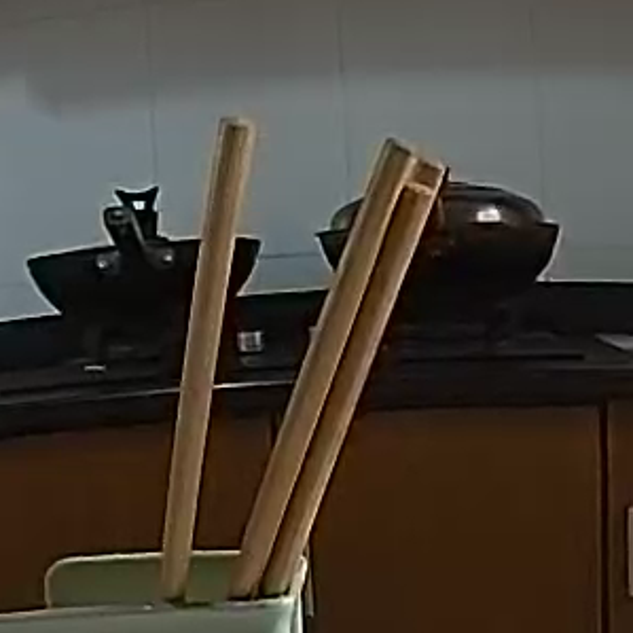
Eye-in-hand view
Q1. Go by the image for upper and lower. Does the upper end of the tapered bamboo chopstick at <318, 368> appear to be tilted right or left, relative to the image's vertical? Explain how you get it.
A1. Ends: upper <401, 142>; lower <238, 598>
Result: right

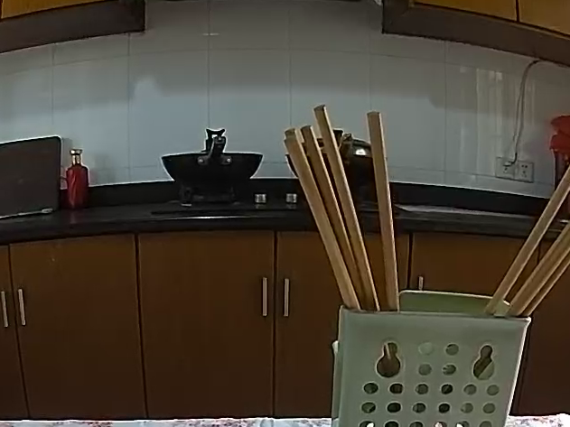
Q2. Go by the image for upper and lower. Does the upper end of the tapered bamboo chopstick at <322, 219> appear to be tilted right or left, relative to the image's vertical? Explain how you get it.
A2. Ends: upper <287, 129>; lower <354, 311>
Result: left

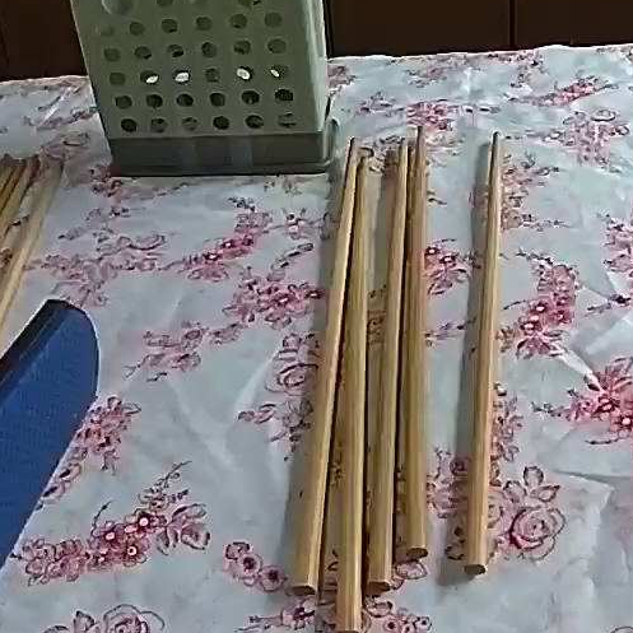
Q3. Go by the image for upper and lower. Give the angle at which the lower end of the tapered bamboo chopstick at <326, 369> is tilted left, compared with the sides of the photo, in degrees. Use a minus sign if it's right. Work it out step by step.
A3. Ends: lower <300, 595>; upper <356, 141>
Result: 7

